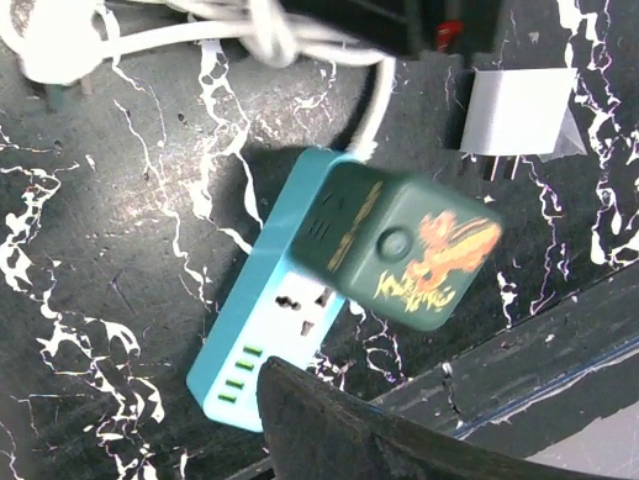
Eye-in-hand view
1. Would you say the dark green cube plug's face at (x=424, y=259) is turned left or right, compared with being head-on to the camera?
Right
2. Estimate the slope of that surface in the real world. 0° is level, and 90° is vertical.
6°
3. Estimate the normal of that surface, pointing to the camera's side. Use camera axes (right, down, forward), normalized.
[0.41, 0.23, -0.88]
